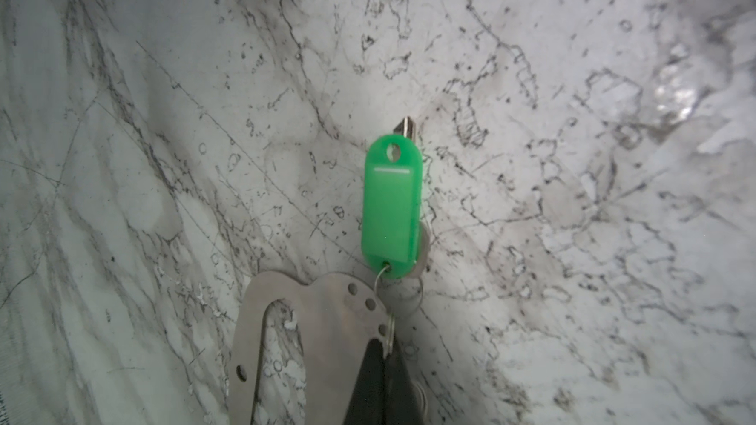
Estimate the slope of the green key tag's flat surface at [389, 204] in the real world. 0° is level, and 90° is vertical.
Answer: 0 deg.
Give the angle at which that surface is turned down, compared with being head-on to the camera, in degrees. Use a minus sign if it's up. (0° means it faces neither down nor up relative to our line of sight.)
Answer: 8
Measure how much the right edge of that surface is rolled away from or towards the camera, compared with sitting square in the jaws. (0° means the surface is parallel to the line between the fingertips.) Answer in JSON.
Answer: {"direction": "towards", "degrees": 24}
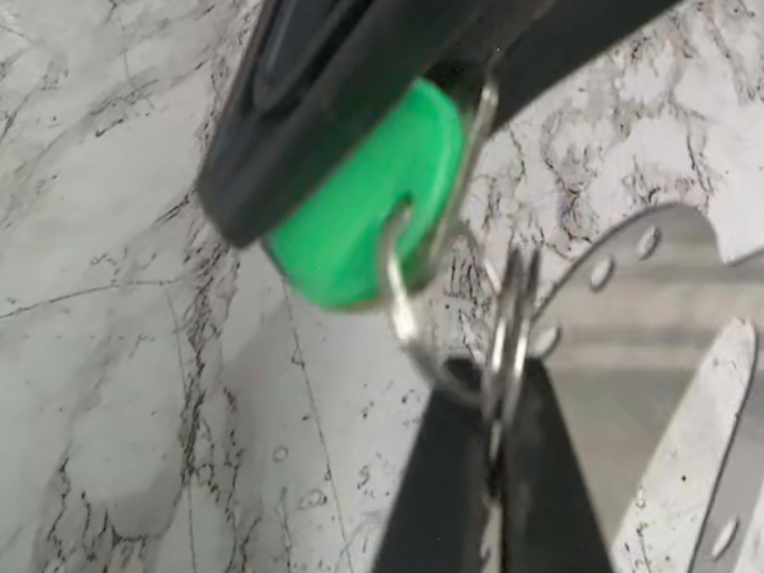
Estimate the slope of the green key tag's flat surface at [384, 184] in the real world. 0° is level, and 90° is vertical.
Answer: 34 deg.
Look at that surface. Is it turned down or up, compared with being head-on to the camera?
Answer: Up.
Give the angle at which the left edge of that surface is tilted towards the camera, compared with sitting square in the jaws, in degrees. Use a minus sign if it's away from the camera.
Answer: -31
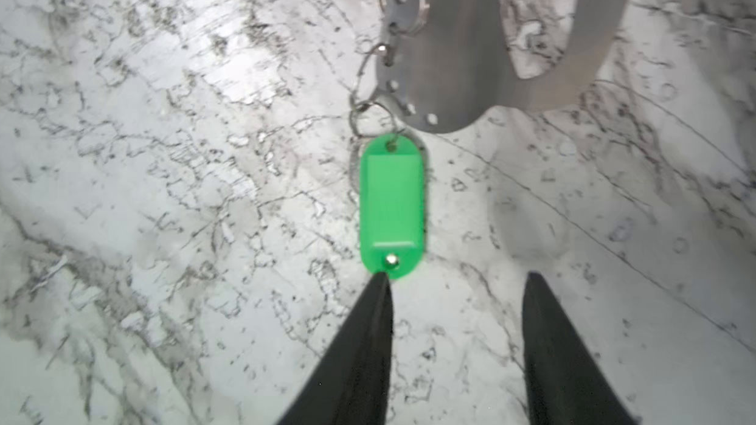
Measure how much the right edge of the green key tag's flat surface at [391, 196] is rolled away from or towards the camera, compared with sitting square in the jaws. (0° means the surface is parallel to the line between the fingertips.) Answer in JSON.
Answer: {"direction": "away", "degrees": 1}
